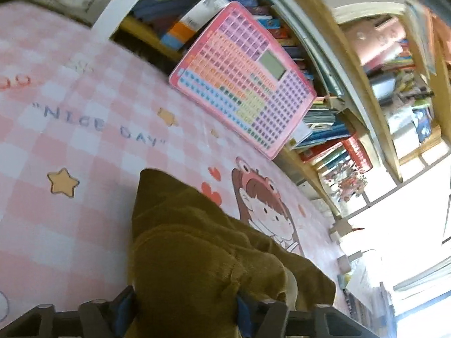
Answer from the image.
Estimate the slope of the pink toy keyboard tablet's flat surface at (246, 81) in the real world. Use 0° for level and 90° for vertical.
64 degrees

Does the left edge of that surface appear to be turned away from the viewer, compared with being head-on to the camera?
no

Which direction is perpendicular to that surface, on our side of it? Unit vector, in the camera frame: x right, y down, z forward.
(0.48, 0.40, -0.78)

